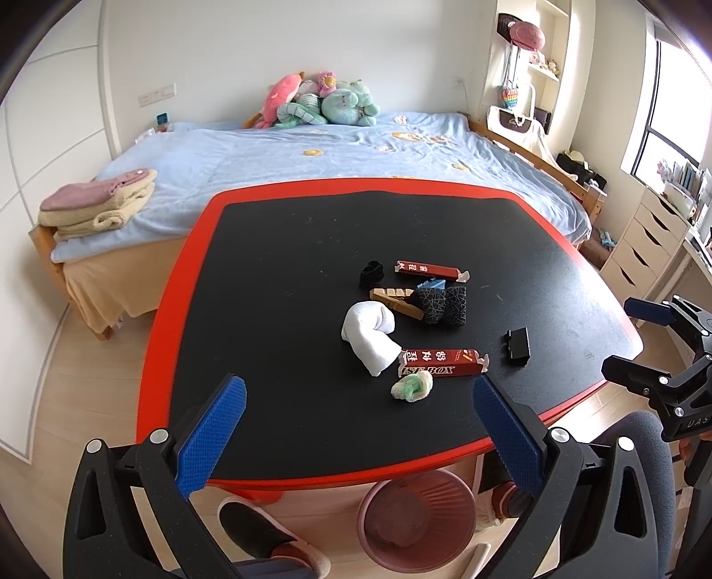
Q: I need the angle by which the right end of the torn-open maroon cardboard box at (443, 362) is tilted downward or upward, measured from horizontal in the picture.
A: 2° down
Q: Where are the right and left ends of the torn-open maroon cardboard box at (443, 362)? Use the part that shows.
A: (489, 363) and (398, 360)
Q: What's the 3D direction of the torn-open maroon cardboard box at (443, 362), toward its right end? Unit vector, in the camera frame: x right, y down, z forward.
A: [0.99, 0.09, 0.05]
